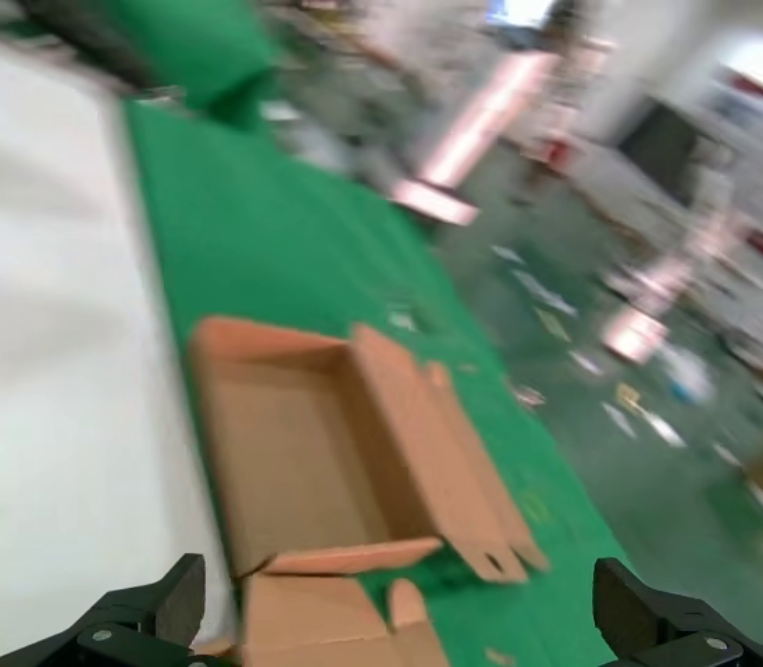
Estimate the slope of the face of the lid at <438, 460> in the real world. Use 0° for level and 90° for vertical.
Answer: 16°
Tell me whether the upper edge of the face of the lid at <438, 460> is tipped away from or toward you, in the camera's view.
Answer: Away
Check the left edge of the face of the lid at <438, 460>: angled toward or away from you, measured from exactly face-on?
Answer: Toward
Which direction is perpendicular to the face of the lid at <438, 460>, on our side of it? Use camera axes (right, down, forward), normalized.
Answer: (0.76, -0.60, -0.26)
